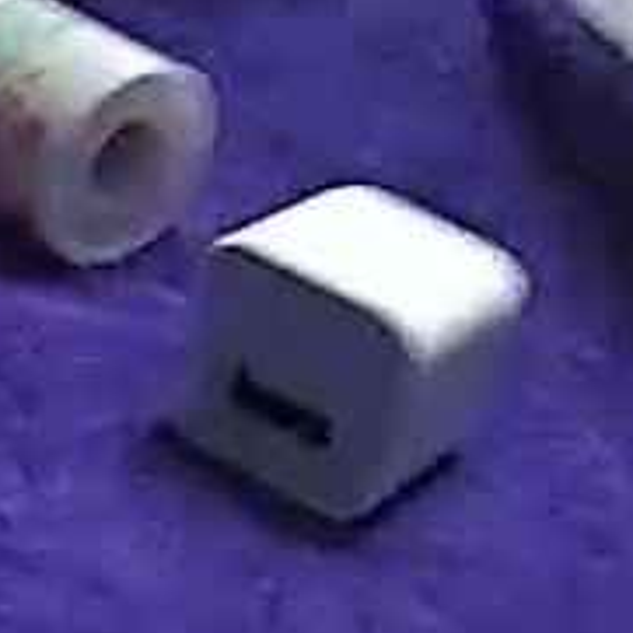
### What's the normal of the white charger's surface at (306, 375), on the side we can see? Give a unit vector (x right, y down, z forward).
(-0.40, 0.17, -0.90)

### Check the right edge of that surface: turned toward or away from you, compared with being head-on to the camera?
Toward

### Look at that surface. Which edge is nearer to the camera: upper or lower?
Upper

